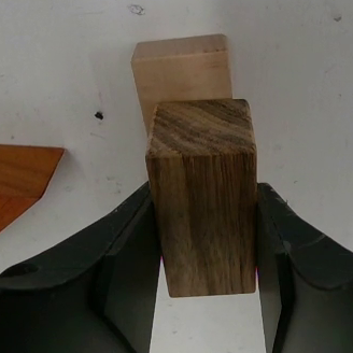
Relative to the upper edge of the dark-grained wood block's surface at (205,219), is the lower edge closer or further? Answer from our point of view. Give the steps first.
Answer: Normal (right, down, forward): x=-0.05, y=0.60, z=-0.80
Result: further
